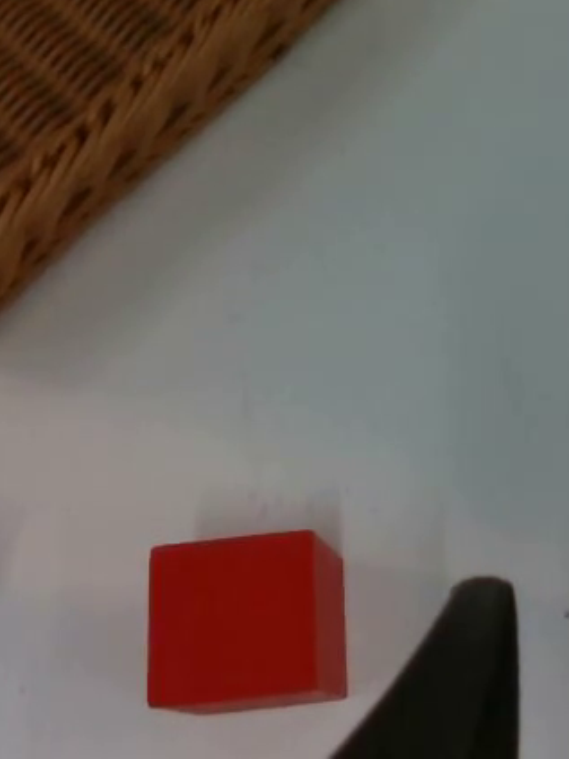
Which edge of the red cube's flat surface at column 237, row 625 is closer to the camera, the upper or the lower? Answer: Lower
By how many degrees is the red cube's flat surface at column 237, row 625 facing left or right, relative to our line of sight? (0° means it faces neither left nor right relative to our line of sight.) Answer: 16 deg left
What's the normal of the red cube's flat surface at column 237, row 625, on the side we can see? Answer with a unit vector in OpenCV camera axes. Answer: [-0.23, -0.35, -0.91]
